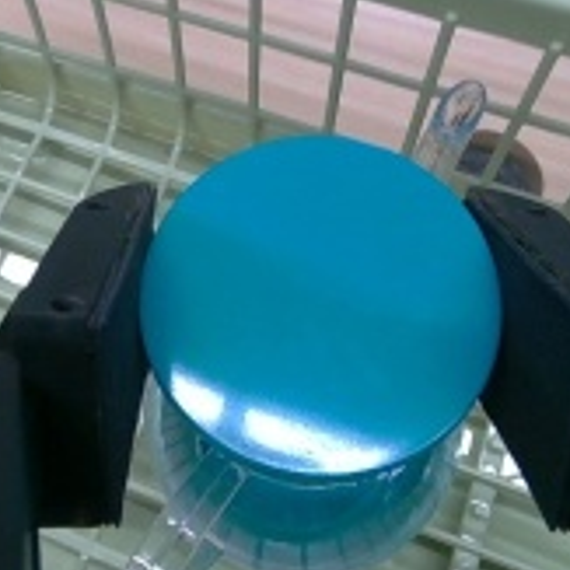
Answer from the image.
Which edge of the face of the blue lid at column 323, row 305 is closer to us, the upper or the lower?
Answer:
Lower.
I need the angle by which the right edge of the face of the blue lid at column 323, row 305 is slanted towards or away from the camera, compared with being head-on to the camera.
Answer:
5 deg away.
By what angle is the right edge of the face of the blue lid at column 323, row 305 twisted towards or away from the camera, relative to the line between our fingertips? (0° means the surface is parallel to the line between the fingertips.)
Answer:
2 deg towards.
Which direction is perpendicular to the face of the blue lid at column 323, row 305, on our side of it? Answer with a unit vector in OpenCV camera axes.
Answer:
(0.04, -0.41, -0.91)
